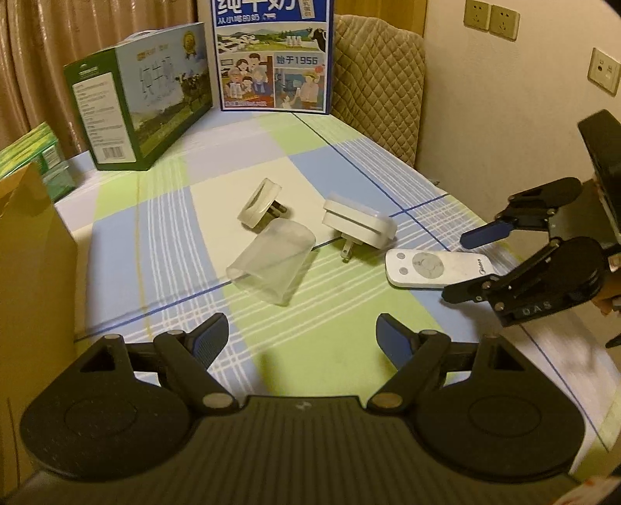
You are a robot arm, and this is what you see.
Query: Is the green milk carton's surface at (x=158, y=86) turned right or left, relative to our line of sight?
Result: right
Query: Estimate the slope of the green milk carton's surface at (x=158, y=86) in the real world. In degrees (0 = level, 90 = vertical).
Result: 90°
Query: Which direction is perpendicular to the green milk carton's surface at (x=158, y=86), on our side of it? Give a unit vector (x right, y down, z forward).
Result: x=0.99, y=0.12, z=-0.08
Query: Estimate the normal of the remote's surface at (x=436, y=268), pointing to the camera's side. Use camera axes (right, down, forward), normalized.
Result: x=0.00, y=-0.62, z=-0.78
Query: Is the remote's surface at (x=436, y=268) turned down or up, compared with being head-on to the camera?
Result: up
